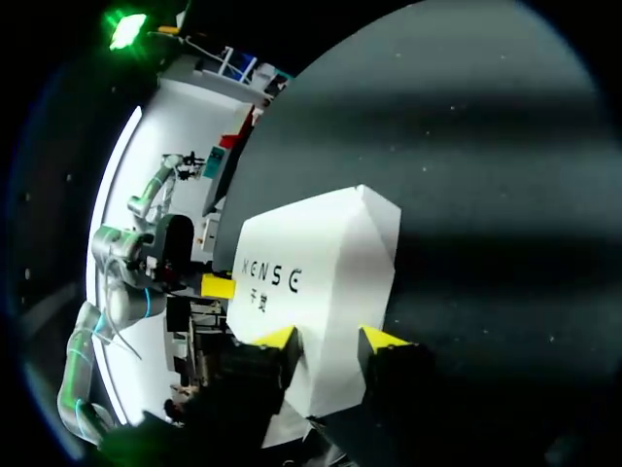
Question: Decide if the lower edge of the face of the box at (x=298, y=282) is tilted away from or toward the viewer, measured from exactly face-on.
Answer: Toward

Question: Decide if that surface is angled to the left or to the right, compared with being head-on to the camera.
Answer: Left

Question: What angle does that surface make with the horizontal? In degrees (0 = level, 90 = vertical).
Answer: 1°

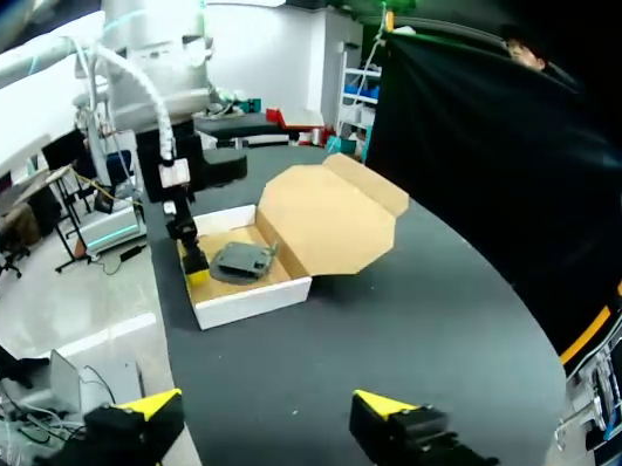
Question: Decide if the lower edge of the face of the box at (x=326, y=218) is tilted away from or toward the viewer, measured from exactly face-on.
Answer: Toward

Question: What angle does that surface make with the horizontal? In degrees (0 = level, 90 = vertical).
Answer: 29°

